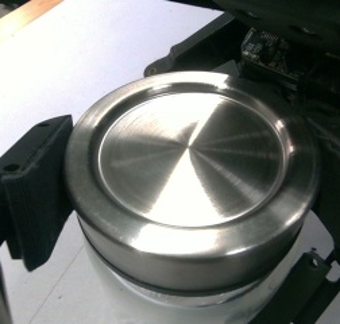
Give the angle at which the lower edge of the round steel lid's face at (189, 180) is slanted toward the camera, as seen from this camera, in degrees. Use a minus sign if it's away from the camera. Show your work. Normal (right, down, forward): [-0.03, -0.59, -0.80]
Result: 33
